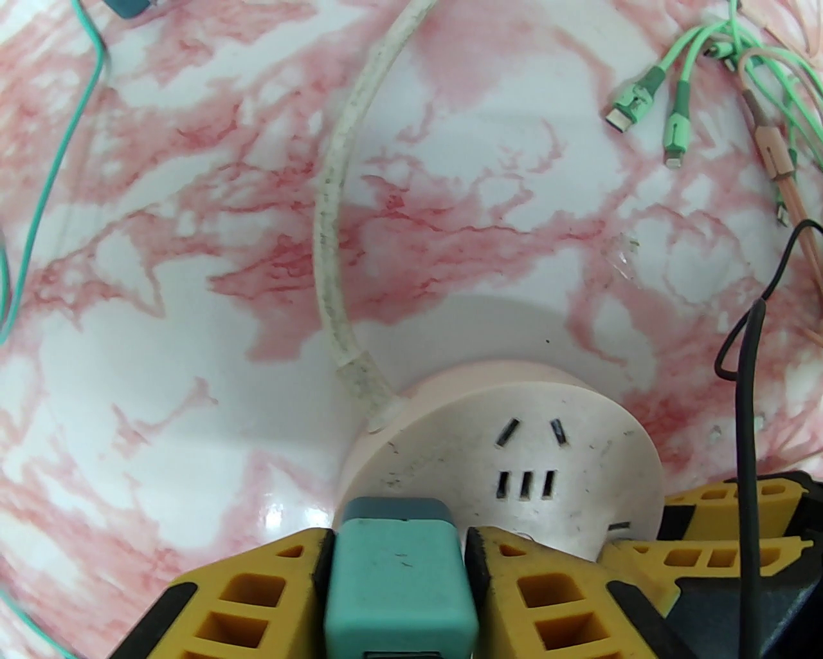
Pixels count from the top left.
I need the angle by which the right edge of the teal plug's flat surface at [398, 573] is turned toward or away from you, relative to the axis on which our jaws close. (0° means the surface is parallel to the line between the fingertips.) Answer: 1° away
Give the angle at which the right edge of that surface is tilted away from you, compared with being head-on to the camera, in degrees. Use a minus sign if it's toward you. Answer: 2
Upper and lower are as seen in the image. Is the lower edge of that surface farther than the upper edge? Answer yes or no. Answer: no
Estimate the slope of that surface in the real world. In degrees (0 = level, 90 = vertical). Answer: 89°
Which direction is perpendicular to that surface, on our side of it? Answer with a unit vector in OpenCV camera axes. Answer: x=0.02, y=-0.99, z=-0.13
